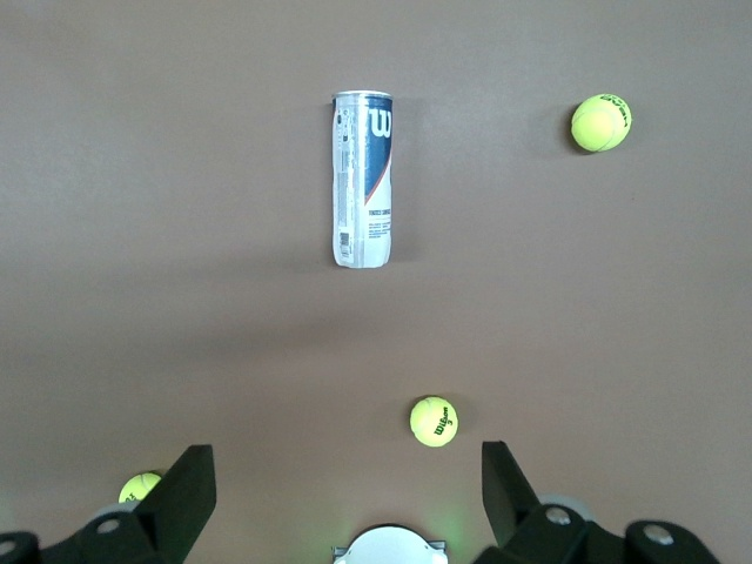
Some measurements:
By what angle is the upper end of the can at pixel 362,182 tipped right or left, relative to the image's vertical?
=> 0 degrees
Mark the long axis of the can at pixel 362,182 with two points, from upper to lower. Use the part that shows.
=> 362,90 and 361,268
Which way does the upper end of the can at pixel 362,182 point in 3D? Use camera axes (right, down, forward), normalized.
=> [0.01, -0.97, -0.25]
